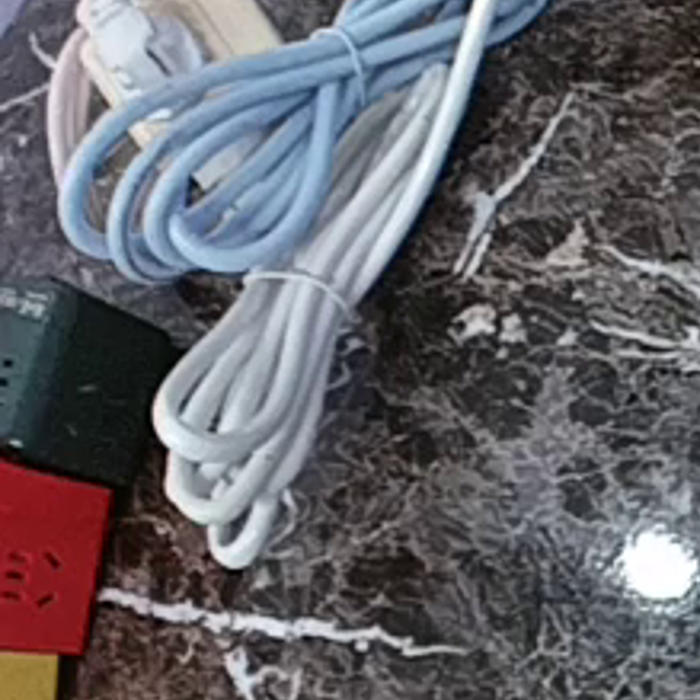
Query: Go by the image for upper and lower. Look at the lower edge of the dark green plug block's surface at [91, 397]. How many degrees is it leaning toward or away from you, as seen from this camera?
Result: 7 degrees away from me
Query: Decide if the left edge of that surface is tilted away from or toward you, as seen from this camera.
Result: toward me
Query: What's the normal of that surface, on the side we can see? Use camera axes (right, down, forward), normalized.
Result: (0.67, 0.09, -0.74)
